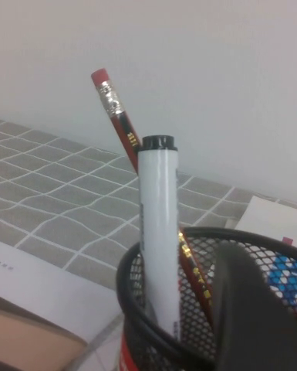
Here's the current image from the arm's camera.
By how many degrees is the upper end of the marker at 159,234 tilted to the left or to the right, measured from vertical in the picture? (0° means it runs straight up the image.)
2° left

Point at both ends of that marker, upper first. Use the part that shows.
156,135 and 163,338

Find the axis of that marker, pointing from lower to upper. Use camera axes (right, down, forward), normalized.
[-0.03, -0.99, 0.12]

